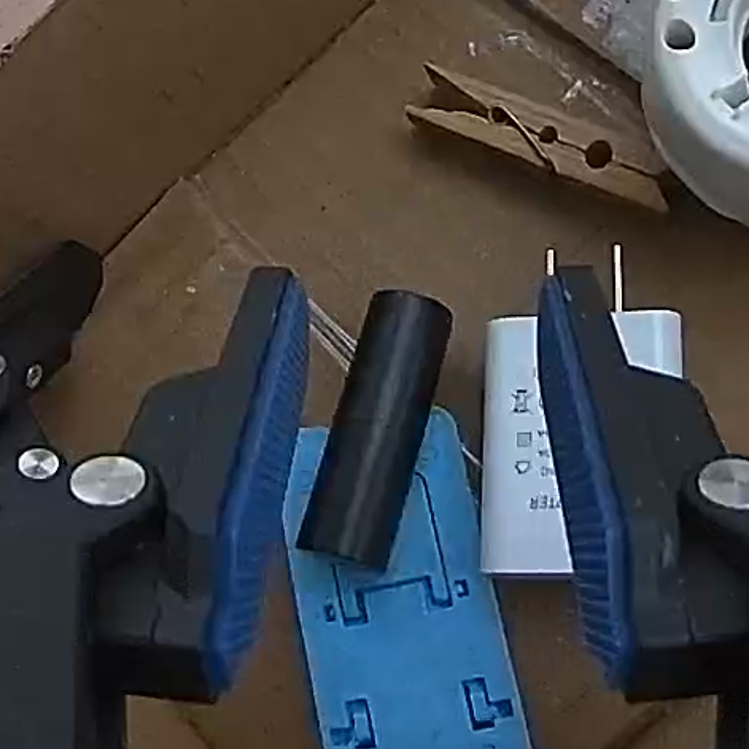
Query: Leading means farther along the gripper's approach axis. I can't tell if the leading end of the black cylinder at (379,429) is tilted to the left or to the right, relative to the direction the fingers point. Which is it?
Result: To the right.
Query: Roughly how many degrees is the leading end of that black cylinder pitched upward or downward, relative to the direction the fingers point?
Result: 34 deg upward.
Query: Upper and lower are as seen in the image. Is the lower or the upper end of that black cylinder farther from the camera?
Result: The upper end.
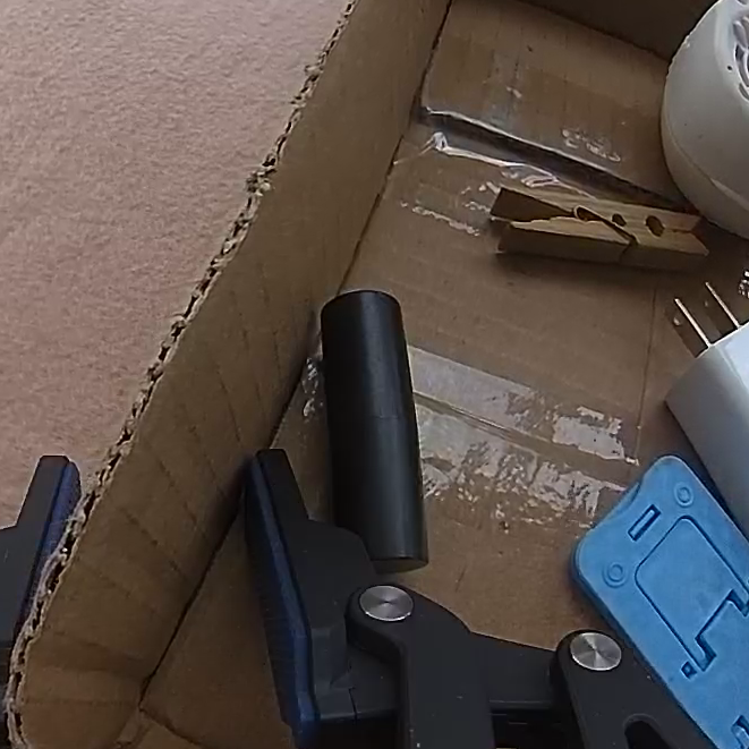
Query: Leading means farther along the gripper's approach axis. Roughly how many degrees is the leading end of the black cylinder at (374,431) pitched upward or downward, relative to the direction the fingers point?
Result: 47 deg upward.
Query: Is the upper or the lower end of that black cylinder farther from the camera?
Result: The upper end.
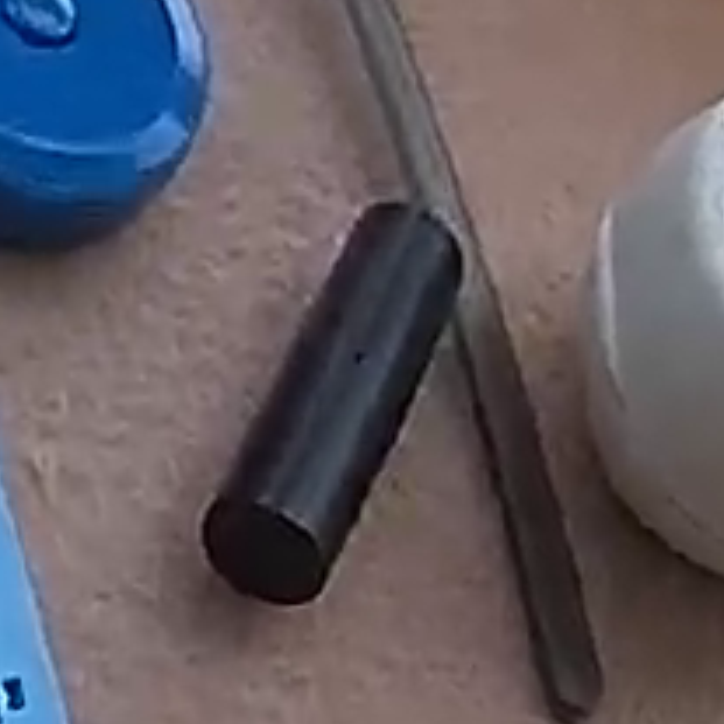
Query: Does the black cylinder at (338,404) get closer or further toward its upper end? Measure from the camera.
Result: Further.
